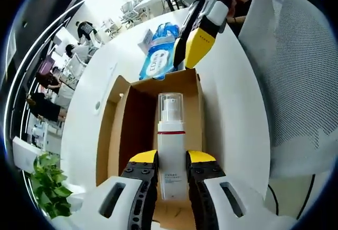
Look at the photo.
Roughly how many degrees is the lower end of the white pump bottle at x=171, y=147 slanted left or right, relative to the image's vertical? right by 2°
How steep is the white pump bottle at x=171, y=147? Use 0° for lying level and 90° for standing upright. 6°
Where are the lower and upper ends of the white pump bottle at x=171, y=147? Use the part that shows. x=173, y=201 and x=170, y=92
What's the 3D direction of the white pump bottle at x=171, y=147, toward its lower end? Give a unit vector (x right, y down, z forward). x=0.02, y=0.97, z=-0.22
